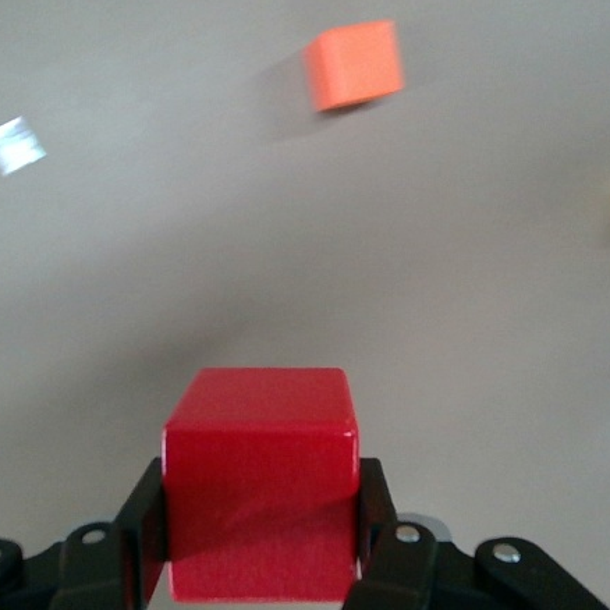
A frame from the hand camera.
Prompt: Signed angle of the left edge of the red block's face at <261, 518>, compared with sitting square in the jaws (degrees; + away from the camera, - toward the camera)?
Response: 0

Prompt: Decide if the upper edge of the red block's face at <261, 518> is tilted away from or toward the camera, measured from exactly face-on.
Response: toward

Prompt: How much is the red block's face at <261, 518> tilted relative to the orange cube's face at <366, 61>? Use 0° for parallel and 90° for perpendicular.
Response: 17°

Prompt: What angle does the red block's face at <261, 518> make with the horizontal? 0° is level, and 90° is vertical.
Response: 17°

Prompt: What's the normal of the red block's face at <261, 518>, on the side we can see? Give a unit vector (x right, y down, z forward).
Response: (0.01, 0.12, -0.99)

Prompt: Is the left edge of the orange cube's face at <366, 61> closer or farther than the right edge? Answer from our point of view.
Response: closer

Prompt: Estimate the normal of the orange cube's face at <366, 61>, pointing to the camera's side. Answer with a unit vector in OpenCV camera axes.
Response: (0.29, 0.20, -0.94)

